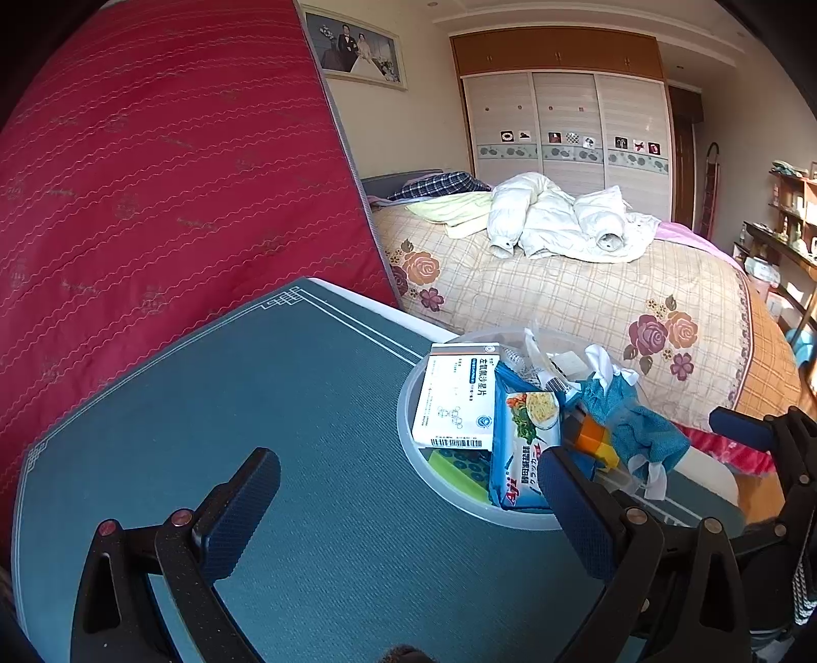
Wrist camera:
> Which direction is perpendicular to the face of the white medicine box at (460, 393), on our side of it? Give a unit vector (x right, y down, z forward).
[-0.19, -0.79, -0.58]
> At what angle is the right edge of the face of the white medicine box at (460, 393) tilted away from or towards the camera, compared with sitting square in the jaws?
12 degrees towards.
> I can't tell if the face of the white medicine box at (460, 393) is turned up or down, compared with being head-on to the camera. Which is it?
Up.
